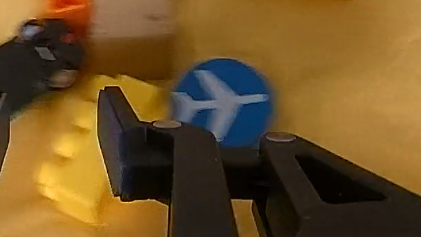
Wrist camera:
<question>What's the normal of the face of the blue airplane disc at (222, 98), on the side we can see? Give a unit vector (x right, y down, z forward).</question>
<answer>(0.11, -0.45, -0.89)</answer>
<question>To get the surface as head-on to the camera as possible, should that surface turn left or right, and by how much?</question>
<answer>Turn it 8° left.</answer>
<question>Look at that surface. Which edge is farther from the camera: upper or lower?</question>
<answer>Upper.</answer>
